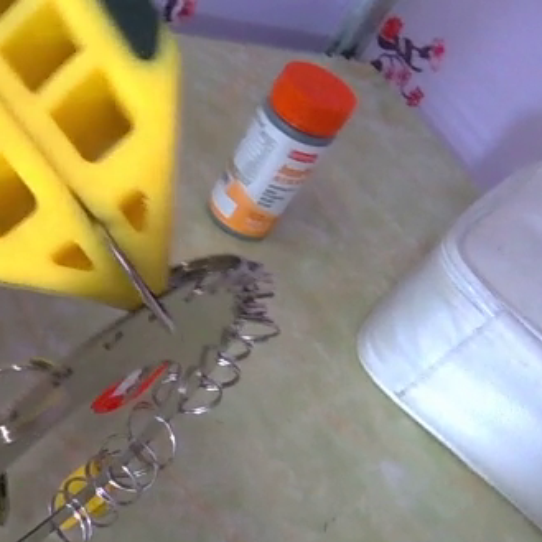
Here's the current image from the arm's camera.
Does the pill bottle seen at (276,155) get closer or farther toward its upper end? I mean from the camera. closer
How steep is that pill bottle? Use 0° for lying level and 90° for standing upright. 87°
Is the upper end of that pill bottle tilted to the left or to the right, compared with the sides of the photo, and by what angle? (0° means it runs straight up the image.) to the right by 34°
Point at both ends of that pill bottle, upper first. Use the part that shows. (331,72) and (226,229)
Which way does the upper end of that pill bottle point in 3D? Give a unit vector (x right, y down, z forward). (0.51, -0.68, -0.53)
